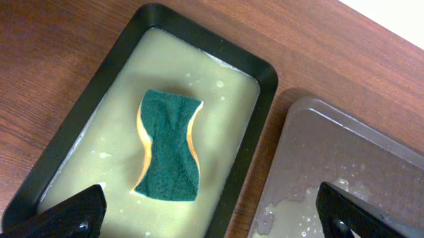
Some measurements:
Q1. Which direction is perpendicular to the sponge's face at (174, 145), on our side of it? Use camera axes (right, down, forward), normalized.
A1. [0.25, -0.21, -0.95]

